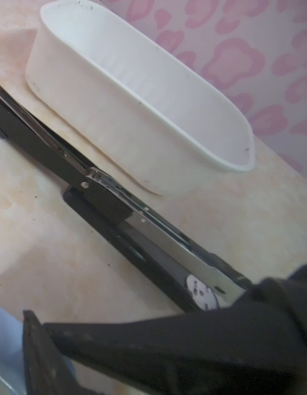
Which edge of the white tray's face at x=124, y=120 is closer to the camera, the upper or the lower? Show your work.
Normal (right, down, forward): [-0.29, 0.63, -0.72]
Result: the upper edge
